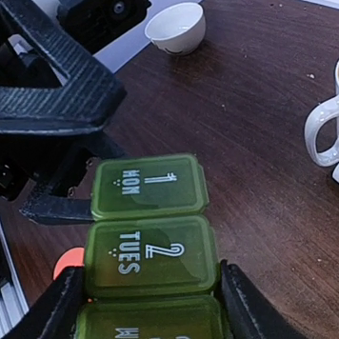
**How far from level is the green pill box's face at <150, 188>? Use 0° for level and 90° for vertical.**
21 deg.

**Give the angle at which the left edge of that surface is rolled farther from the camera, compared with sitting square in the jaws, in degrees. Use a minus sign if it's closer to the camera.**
5

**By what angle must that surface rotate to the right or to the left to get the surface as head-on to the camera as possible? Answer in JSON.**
{"turn": "right", "degrees": 7}

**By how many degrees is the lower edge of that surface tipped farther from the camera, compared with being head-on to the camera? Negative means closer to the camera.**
-40

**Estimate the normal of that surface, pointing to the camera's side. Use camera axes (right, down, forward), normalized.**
(-0.06, -0.68, -0.73)

